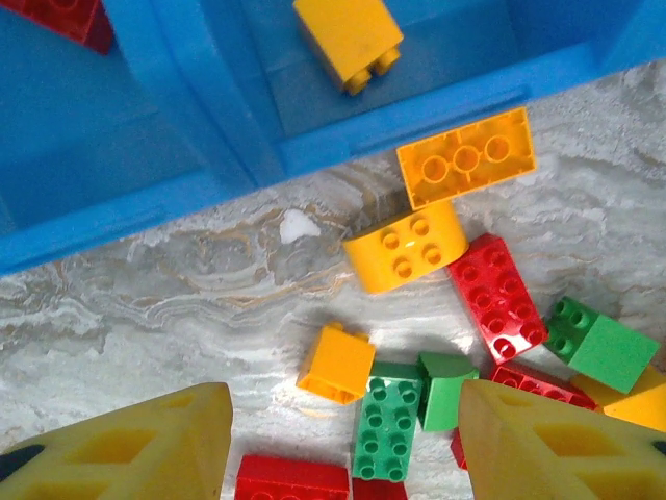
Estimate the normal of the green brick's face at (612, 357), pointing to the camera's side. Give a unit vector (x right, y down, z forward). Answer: (0.01, 0.17, -0.99)
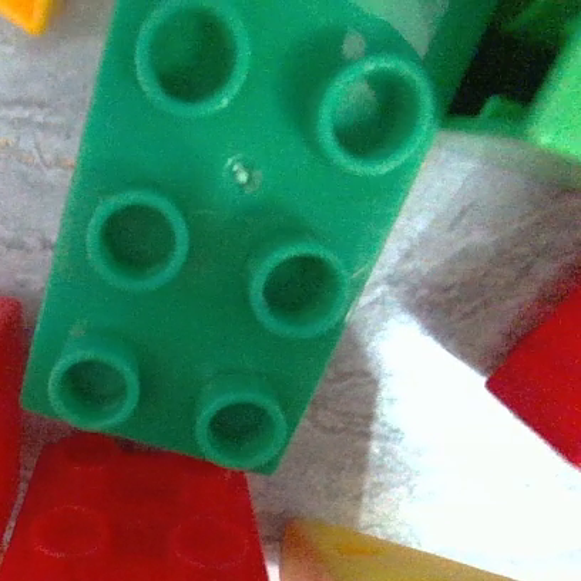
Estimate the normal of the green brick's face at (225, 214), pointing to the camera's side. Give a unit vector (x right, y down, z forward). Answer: (0.19, 0.31, -0.93)
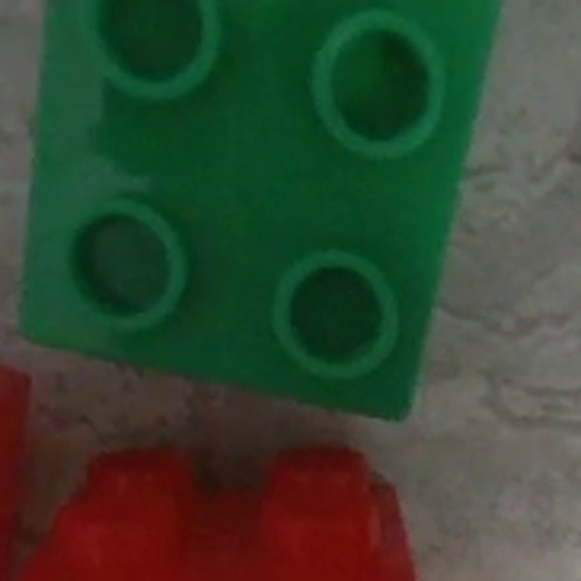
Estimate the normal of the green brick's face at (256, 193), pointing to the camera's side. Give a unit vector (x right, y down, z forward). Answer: (-0.04, 0.13, -0.99)
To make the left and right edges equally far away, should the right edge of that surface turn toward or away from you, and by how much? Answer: turn it 4° away from me
